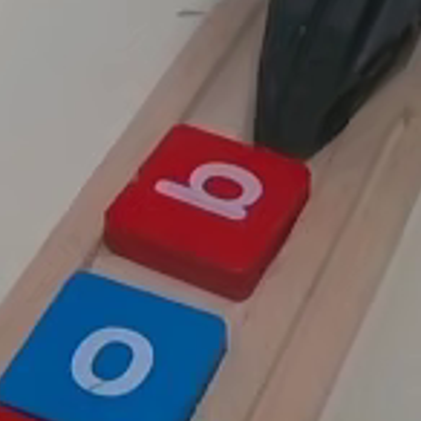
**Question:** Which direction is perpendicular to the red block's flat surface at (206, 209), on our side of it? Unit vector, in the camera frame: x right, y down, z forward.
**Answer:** x=0.00, y=-0.71, z=-0.70

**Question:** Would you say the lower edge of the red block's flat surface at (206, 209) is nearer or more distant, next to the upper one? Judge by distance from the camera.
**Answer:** nearer

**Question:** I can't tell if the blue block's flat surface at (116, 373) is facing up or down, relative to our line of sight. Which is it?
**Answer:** up

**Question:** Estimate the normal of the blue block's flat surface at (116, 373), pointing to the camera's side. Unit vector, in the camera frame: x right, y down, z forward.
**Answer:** x=0.00, y=-0.70, z=-0.72

